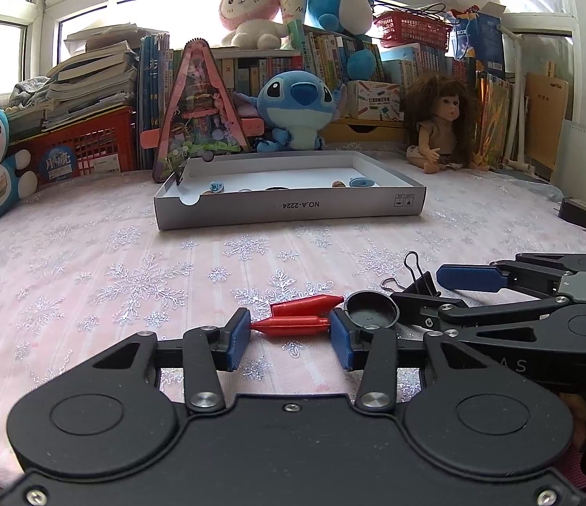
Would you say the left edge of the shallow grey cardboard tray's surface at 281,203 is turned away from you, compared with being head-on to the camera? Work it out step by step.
Normal (right, down, forward): (0.19, 0.48, -0.85)
Result: Nope.
